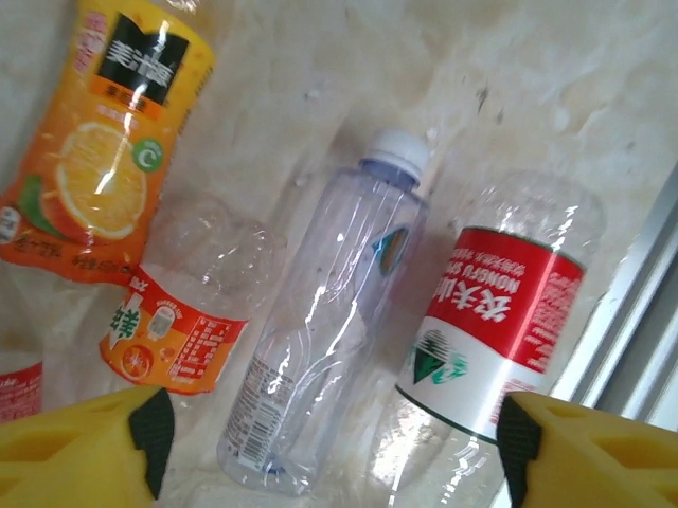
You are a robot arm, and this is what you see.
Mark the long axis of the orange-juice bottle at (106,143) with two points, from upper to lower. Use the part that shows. (157,6) and (58,276)
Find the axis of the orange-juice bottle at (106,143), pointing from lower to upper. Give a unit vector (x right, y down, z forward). (0.32, -0.95, 0.06)
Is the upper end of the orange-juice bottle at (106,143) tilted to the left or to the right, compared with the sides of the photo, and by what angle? 20° to the right.
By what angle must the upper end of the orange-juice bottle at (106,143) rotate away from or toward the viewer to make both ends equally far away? Turn it 7° toward the viewer.
